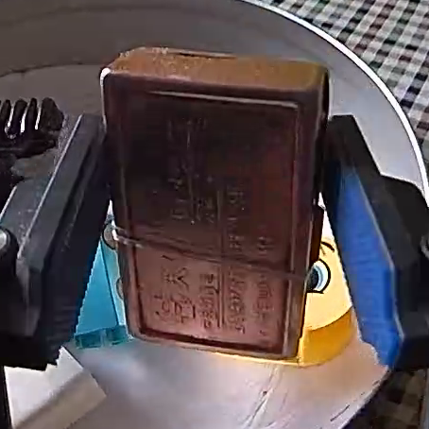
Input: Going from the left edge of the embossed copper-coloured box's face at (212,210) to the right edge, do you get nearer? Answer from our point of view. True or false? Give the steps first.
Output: Normal (right, down, forward): x=-0.21, y=0.53, z=-0.82
Result: True.
